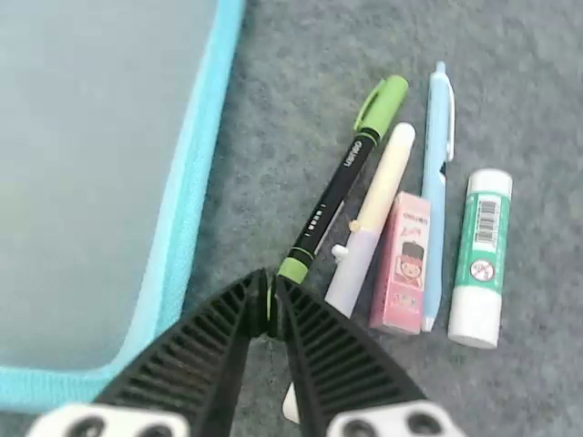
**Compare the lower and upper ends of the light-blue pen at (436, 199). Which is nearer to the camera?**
The lower end.

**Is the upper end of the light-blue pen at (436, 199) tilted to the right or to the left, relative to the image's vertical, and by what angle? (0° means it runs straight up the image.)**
2° to the right.

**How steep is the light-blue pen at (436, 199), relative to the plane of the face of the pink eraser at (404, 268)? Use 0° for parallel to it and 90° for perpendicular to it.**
3°.

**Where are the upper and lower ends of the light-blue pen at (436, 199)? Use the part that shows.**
(442, 62) and (431, 331)

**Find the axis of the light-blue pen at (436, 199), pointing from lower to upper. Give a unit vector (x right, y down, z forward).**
(0.18, -0.89, 0.42)

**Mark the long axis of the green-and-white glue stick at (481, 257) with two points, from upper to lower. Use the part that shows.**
(492, 168) and (471, 346)

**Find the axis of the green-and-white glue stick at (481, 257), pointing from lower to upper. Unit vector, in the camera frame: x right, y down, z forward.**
(0.27, -0.90, 0.35)

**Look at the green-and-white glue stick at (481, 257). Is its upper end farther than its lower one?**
Yes.

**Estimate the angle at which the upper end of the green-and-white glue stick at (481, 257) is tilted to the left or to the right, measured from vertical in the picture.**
7° to the right.

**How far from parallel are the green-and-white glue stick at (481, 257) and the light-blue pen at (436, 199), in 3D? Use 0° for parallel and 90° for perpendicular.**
7°.

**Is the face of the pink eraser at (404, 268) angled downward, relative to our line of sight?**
No.

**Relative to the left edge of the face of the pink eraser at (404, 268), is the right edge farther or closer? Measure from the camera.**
Farther.

